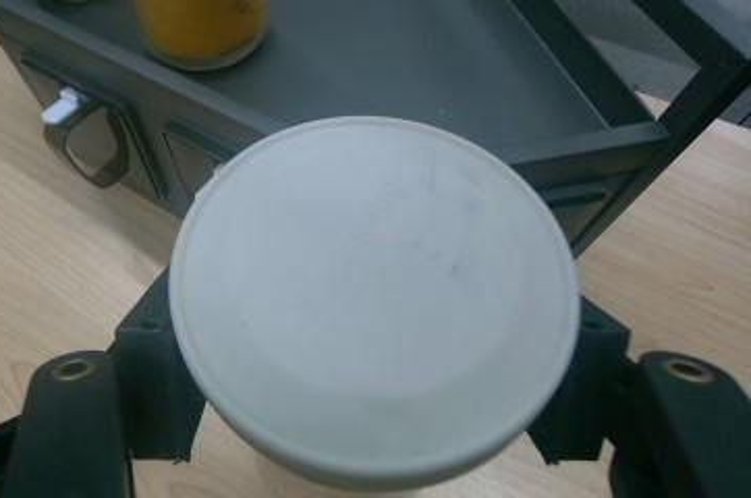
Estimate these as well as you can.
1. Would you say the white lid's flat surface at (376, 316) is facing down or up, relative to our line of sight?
up
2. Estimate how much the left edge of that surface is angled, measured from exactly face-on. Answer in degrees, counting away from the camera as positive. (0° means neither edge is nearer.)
-7
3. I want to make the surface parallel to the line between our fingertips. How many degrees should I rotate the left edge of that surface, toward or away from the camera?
turn it toward the camera by 2°
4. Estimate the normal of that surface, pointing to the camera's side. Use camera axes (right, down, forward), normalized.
[0.10, -0.53, -0.84]
